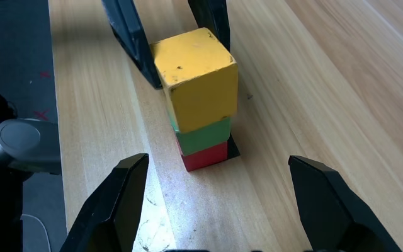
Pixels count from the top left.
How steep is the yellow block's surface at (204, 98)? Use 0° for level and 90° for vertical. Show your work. Normal (right, down, forward): x=0.38, y=0.62, z=-0.68
Up: x=-0.10, y=-0.53, z=-0.84
Result: 78 degrees
